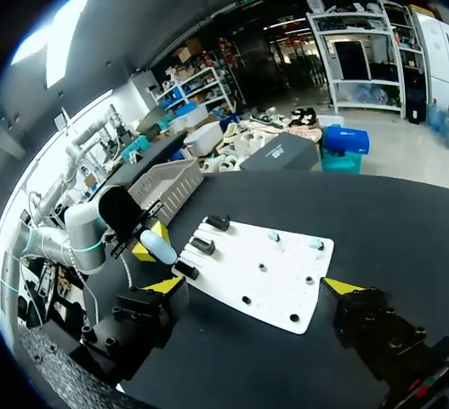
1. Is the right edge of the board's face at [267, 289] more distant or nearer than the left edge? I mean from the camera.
Nearer
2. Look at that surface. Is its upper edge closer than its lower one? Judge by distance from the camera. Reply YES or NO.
NO
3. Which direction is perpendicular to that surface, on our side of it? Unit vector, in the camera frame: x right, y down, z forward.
[-0.44, -0.68, -0.59]
